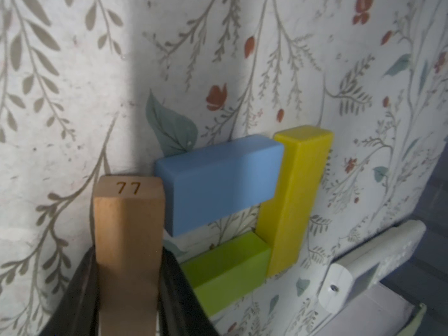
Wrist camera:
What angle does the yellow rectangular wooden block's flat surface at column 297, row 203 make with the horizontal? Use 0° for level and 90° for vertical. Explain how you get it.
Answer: Normal (right, down, forward): x=0.66, y=0.41, z=-0.62
Up: x=0.68, y=0.41, z=-0.61
Result: 1°
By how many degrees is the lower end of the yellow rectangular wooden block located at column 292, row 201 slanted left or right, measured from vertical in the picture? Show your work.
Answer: Ends: lower column 274, row 279; upper column 310, row 125
Result: 13° left
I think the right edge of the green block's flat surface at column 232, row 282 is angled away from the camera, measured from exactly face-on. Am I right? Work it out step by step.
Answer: Normal (right, down, forward): x=0.69, y=0.39, z=-0.61
Result: yep
